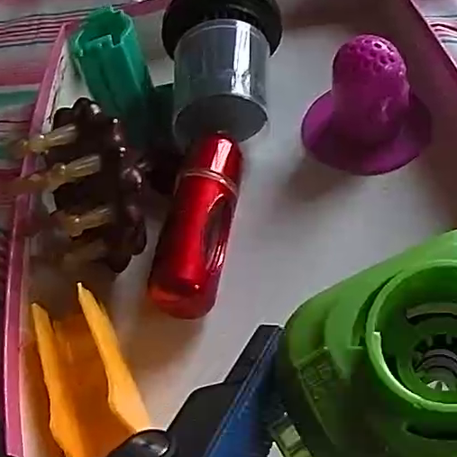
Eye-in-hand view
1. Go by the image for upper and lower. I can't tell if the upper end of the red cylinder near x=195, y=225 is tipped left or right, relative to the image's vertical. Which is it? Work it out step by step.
Ends: upper x=221, y=134; lower x=175, y=316
Result: Right.
